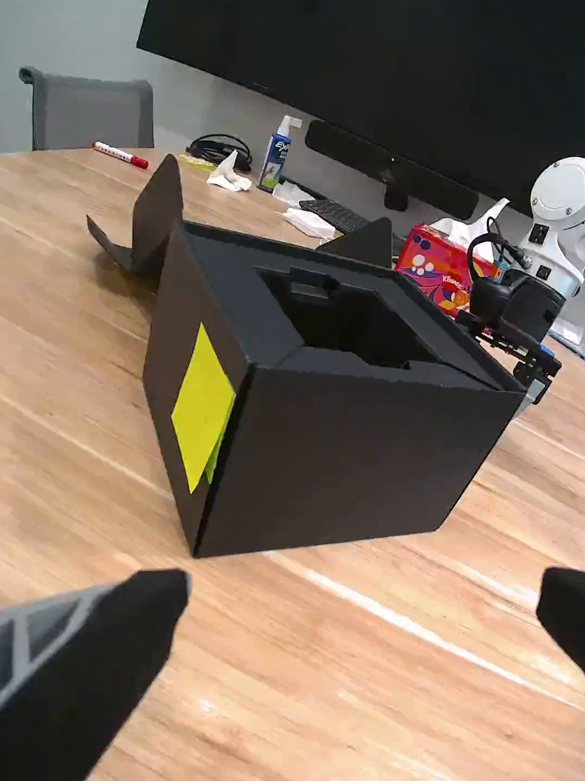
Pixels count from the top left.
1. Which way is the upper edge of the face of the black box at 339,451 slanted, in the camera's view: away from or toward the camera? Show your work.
Normal (right, down, forward): x=0.33, y=0.57, z=-0.75
Result: toward the camera
